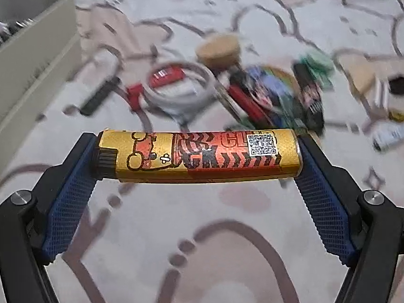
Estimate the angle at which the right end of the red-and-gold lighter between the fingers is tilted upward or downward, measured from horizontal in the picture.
Upward by 1 deg
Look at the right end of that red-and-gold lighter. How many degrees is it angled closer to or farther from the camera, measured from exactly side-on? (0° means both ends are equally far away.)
0 deg
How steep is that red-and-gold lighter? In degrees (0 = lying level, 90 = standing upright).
0 deg
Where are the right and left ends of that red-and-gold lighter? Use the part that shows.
(302, 152) and (91, 156)
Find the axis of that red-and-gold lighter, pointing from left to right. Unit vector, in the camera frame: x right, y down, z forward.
[1.00, -0.02, 0.02]
